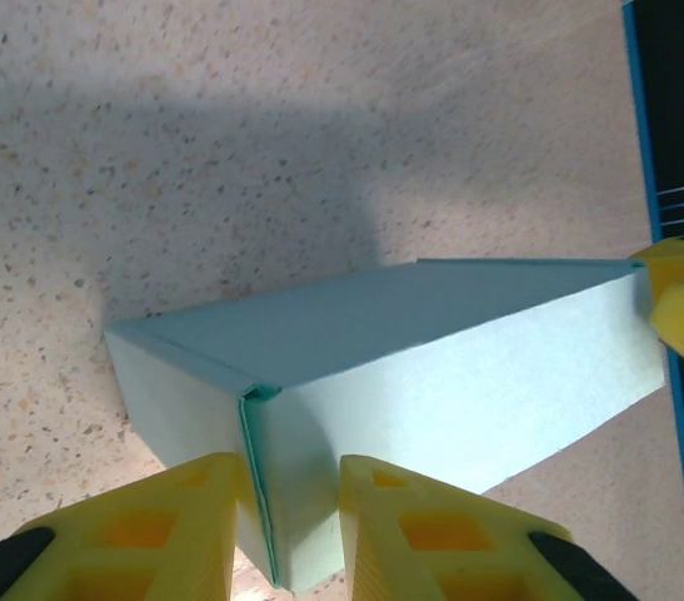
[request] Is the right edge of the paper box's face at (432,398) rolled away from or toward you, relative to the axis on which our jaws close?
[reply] Away.
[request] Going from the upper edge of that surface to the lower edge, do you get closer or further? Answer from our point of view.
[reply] Further.
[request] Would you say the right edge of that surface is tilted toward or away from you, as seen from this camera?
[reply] Away.
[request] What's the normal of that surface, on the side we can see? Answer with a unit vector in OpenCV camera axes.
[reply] (0.62, 0.07, -0.78)
